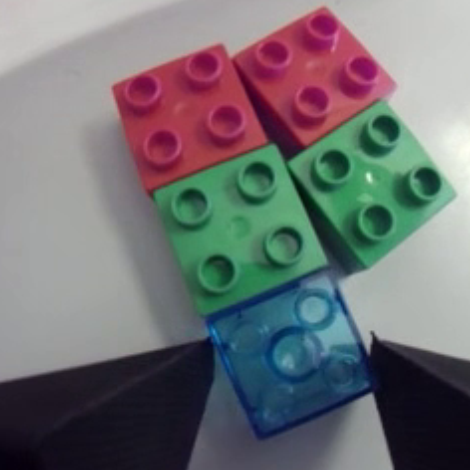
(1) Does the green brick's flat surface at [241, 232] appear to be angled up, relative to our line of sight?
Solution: Yep
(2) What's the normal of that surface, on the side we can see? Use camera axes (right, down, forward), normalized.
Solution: (-0.06, -0.17, -0.98)
